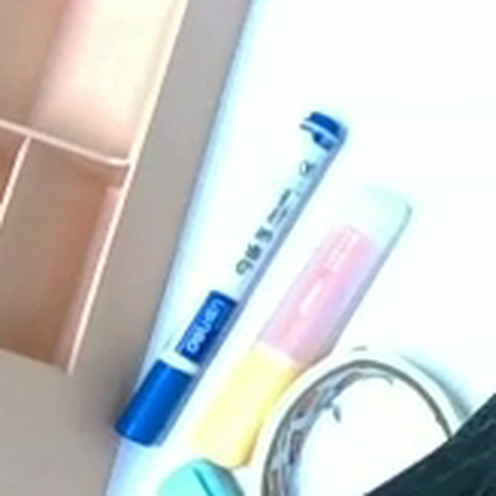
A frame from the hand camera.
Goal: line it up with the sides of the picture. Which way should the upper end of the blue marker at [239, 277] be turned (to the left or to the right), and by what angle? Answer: turn it left by 33°
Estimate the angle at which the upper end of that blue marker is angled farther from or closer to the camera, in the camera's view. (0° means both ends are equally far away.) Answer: farther by 3°
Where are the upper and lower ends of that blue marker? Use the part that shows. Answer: [340, 123] and [132, 441]
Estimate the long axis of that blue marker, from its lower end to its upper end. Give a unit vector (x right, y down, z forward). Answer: x=0.52, y=-0.85, z=0.08
